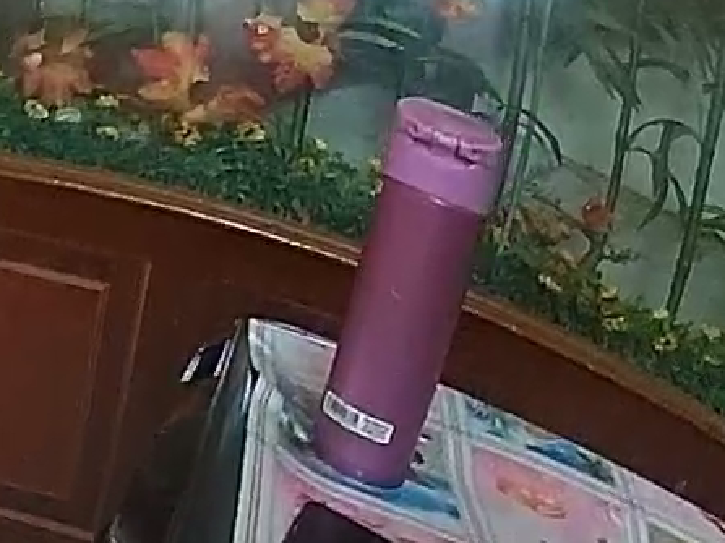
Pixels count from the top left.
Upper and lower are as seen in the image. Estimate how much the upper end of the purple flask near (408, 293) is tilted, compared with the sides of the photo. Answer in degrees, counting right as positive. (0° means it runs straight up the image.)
14
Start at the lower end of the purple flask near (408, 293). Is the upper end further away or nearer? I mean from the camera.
nearer
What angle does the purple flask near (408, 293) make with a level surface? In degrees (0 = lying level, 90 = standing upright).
88 degrees
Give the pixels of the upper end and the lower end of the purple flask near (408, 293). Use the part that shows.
(447, 106) and (356, 479)
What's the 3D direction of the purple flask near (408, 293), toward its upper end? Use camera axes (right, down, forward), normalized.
[0.28, -0.94, -0.18]
